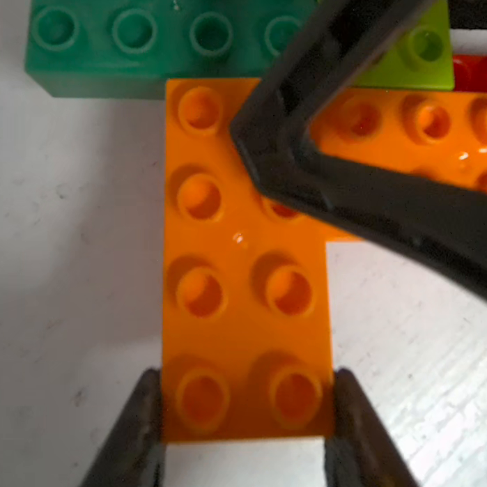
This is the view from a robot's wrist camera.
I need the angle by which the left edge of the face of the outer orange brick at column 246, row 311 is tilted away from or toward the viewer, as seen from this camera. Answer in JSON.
{"direction": "toward", "degrees": 2}
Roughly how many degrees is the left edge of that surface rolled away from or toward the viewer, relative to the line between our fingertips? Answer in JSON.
{"direction": "toward", "degrees": 2}
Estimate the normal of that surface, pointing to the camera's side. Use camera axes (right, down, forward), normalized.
x=0.03, y=0.00, z=-1.00
